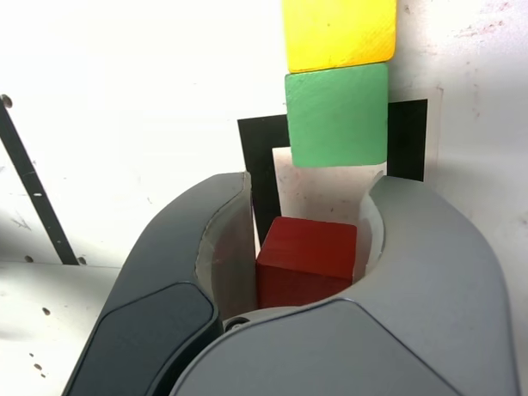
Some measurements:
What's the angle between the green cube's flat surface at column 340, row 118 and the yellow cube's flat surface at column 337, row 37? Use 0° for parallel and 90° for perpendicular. 3°
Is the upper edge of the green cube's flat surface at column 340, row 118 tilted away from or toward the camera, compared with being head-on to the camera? Toward
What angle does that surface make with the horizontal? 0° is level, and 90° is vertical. 2°
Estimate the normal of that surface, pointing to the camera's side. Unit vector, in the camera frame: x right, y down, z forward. [-0.24, 0.40, -0.88]
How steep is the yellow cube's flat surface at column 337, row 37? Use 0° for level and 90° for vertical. 3°
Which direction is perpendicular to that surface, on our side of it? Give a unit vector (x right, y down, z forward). [-0.20, 0.44, -0.87]
